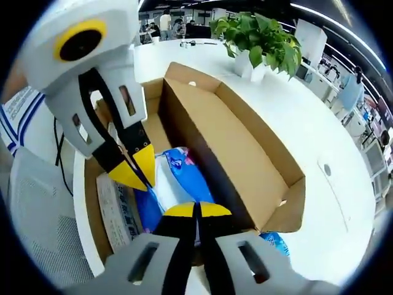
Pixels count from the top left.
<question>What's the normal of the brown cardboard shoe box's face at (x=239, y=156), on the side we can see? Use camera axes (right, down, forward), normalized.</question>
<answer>[0.49, -0.65, -0.58]</answer>
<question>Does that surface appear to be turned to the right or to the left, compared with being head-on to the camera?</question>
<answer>right</answer>
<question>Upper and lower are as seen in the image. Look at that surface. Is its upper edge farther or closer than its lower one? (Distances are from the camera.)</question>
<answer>farther</answer>
